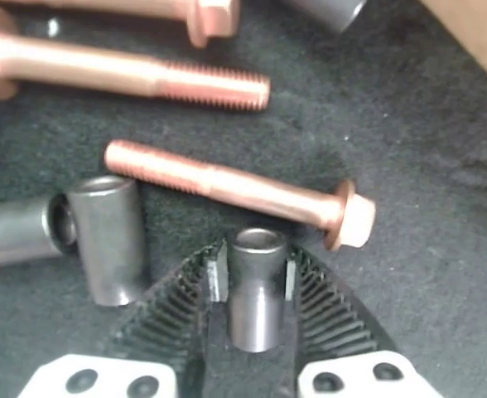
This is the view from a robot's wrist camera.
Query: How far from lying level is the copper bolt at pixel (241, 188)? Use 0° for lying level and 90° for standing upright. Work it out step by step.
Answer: Ends: right (373, 224); left (104, 152)
Axis, left to right (right, down, forward): x=0.97, y=0.26, z=-0.04
Up: x=-0.07, y=0.31, z=-0.95
Result: 3 degrees
